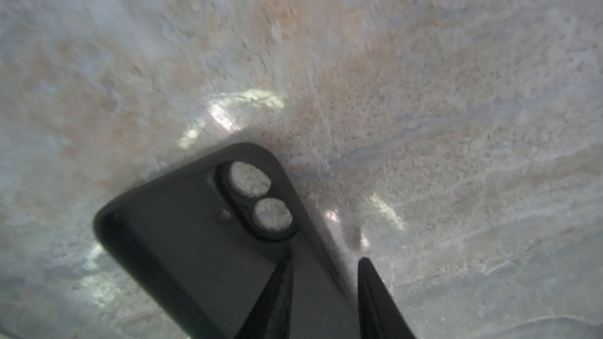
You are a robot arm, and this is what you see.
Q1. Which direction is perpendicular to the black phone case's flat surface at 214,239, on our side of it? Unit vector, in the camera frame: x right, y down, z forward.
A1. [-0.04, 0.47, -0.88]

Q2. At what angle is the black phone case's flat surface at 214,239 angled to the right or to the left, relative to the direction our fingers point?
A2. right by 2°

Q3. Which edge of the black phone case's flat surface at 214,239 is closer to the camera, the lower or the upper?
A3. upper

